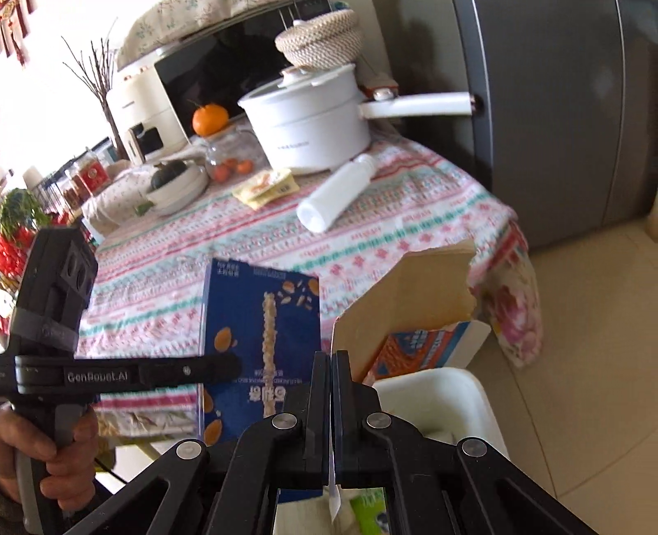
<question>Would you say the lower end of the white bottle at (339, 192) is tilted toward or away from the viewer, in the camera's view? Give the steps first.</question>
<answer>Ends: lower (305, 227); upper (374, 157)
Axis, upper to lower (right, down, forward): (-0.55, 0.68, -0.49)
Result: toward the viewer</answer>
